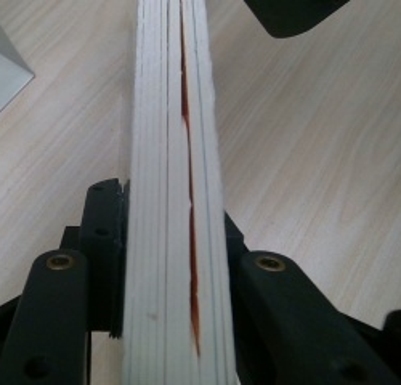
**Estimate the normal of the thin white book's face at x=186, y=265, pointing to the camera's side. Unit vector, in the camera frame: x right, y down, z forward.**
x=0.25, y=-0.49, z=-0.83

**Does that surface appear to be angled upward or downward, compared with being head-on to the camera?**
up

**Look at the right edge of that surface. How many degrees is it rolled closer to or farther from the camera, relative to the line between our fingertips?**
3 degrees farther

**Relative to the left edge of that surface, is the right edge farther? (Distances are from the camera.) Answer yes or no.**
yes

